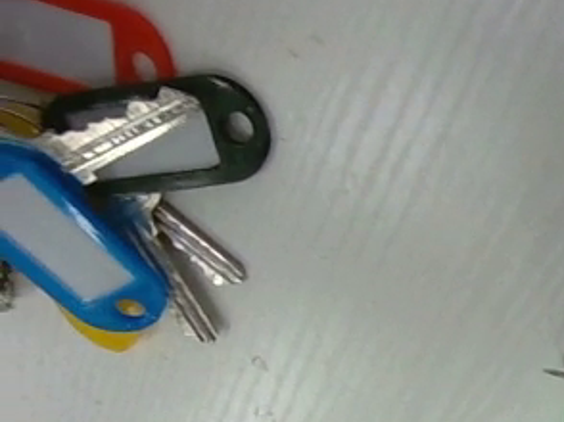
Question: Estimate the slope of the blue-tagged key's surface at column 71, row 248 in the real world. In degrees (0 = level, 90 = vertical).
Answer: 25 degrees.

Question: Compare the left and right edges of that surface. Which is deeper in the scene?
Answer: The left edge.

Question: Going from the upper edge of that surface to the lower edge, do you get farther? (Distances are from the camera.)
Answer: Yes.

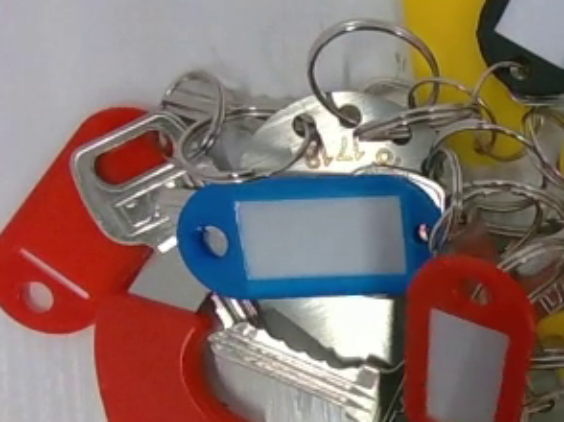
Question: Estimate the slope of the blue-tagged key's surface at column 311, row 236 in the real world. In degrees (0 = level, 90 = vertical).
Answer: 3 degrees.

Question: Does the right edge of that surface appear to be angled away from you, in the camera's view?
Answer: No.

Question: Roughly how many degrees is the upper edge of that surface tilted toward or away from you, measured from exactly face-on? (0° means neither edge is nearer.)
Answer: 5 degrees toward me.

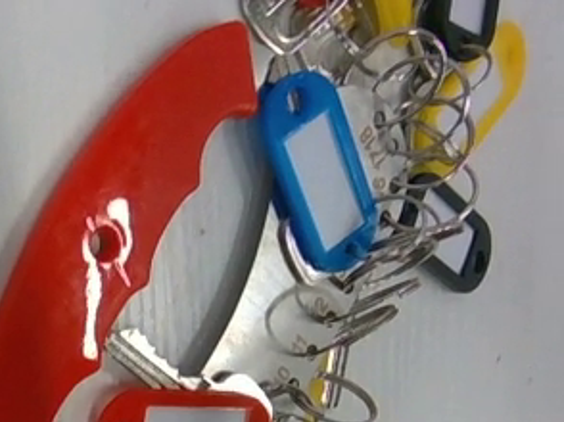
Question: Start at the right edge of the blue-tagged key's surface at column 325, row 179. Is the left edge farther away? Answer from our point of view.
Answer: No.

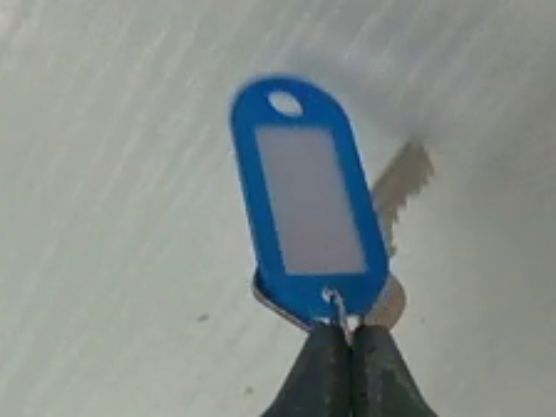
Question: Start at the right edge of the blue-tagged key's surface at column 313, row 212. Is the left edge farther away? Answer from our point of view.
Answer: No.

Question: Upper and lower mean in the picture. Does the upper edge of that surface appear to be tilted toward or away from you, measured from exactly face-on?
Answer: Away from me.

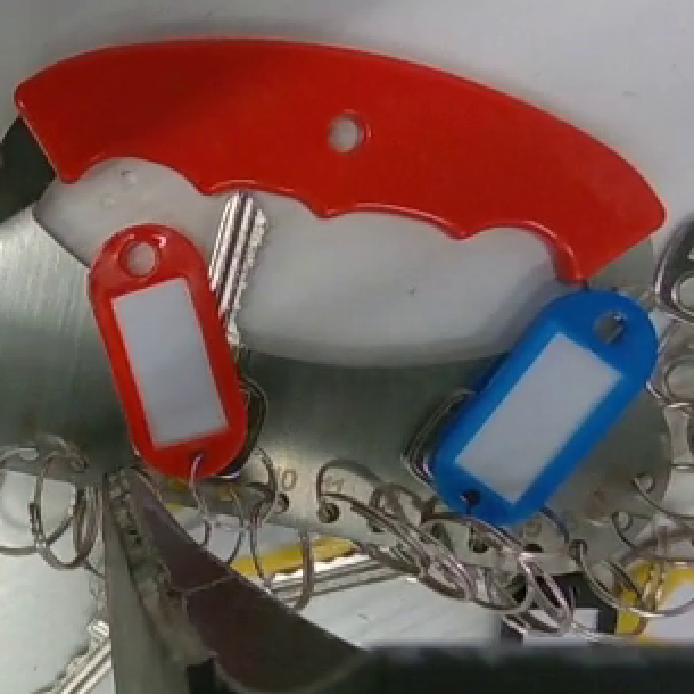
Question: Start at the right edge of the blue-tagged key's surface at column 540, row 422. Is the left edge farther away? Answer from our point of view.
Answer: No.

